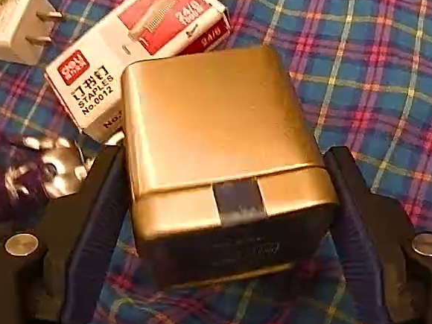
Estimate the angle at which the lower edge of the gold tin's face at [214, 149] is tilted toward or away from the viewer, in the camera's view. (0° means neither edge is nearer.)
30° toward
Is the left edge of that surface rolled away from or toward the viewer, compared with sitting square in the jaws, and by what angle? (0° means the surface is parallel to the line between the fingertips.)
1° toward
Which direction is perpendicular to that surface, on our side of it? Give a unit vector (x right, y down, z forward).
(0.01, -0.47, -0.88)
